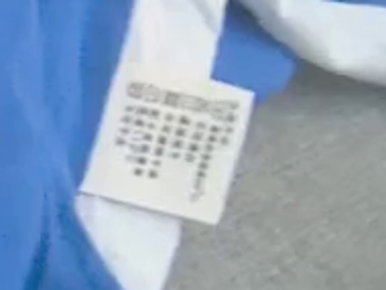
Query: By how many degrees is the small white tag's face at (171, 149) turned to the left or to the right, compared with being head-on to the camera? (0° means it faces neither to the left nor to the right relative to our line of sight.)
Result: To the right by 35 degrees
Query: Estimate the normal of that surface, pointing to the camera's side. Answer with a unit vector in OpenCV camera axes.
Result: (0.59, -0.08, -0.81)
